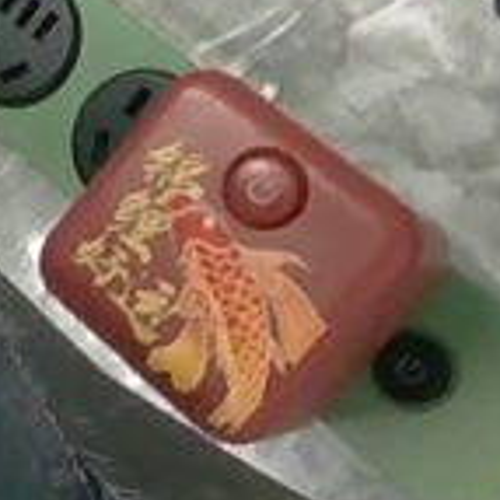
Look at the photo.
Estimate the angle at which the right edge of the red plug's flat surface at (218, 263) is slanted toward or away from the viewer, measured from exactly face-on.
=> Toward by 13°.
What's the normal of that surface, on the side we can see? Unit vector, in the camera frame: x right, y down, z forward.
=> (-0.20, -0.06, -0.98)
